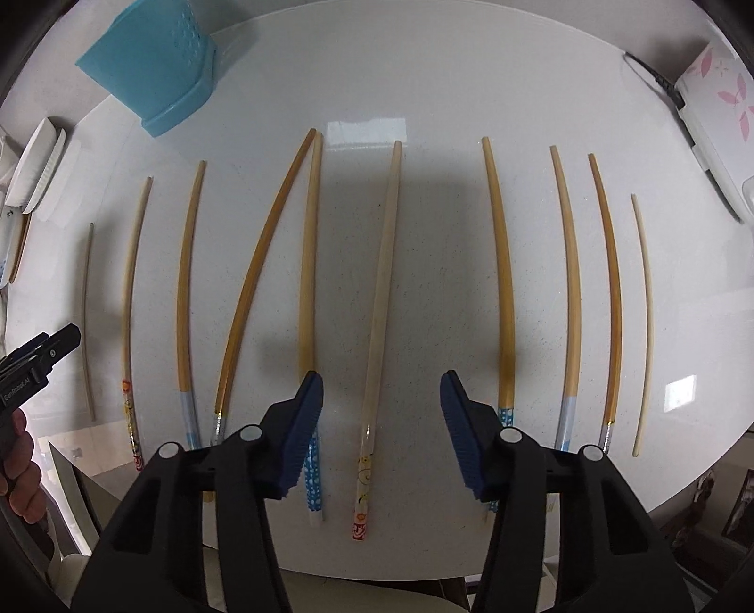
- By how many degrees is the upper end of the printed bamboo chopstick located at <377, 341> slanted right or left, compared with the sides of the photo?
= right by 6 degrees
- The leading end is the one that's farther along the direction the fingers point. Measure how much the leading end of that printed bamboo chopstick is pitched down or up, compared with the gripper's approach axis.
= up by 69 degrees
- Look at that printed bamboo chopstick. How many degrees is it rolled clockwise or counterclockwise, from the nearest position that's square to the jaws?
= clockwise by 6 degrees
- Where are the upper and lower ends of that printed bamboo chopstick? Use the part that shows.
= <397, 141> and <357, 540>
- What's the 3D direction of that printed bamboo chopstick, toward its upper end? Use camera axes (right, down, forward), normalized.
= [0.10, -0.99, 0.11]
